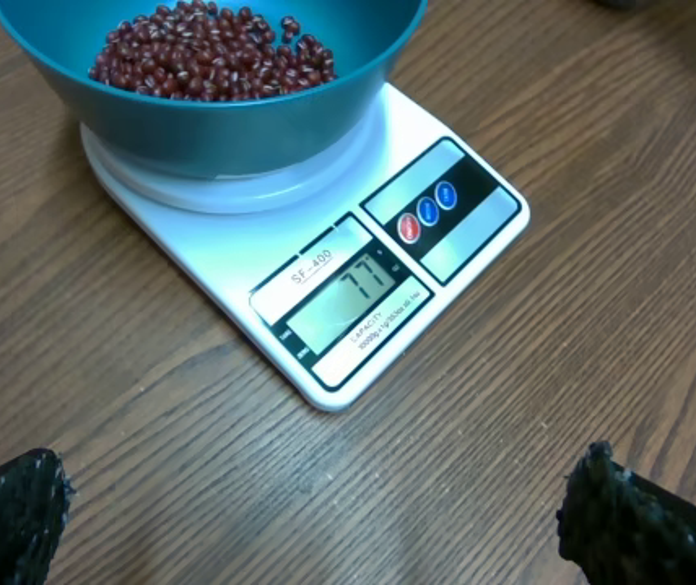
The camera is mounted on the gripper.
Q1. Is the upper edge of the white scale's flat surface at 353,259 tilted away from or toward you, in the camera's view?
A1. Away.

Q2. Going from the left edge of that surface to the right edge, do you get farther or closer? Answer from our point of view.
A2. Farther.

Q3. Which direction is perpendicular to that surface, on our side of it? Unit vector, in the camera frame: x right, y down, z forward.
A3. (0.19, -0.37, -0.91)

